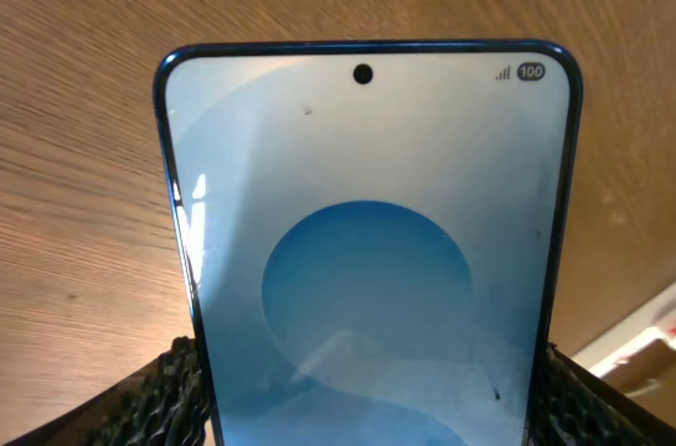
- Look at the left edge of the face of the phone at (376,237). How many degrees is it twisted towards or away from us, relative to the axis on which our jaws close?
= 1 deg away from us
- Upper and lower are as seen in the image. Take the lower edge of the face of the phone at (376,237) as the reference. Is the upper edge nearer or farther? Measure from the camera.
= nearer
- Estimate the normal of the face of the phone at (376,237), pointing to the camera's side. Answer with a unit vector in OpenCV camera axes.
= x=-0.11, y=0.30, z=-0.95
